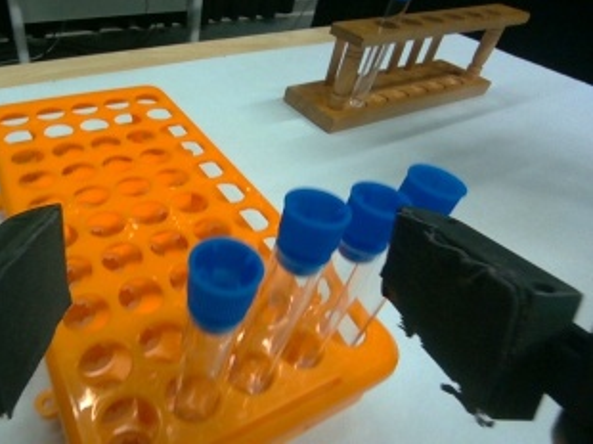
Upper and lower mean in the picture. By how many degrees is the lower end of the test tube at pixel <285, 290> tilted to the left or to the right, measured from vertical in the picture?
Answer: 22 degrees to the left
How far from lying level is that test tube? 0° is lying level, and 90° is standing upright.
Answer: 89 degrees
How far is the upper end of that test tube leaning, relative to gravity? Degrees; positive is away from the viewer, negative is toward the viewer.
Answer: 1
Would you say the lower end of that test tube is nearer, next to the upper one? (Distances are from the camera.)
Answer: no
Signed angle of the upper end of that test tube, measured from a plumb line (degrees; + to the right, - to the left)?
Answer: 1
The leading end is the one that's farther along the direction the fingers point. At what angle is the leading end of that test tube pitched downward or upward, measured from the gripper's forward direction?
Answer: 66 degrees downward
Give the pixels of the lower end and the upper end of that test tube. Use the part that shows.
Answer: <244, 392> and <325, 192>
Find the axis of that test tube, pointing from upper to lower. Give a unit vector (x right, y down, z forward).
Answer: x=-0.26, y=0.73, z=0.63
